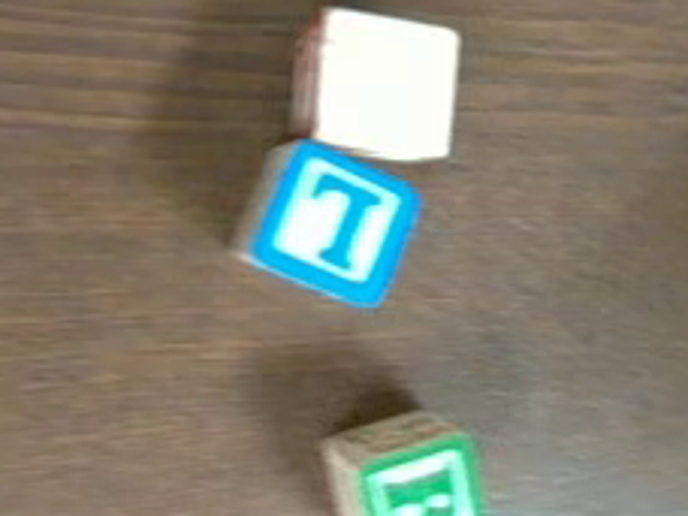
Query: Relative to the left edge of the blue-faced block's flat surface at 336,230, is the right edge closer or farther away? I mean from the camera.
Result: farther away
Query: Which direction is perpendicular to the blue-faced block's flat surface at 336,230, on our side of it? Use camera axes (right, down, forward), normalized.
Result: (0.21, 0.07, -0.98)
